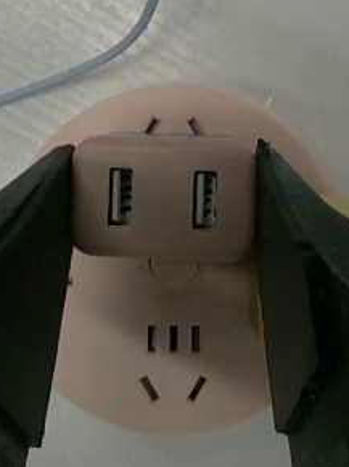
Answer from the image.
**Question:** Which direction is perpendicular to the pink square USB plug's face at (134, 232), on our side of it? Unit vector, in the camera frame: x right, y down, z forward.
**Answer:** (-0.08, 0.24, -0.97)

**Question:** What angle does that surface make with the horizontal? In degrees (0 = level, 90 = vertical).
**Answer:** 5°

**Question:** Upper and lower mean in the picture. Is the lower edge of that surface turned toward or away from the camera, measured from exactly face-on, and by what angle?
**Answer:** Away from the camera by 14°

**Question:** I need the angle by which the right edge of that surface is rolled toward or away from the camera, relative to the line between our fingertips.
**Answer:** Toward the camera by 3°

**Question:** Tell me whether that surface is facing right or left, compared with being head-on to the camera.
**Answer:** Left

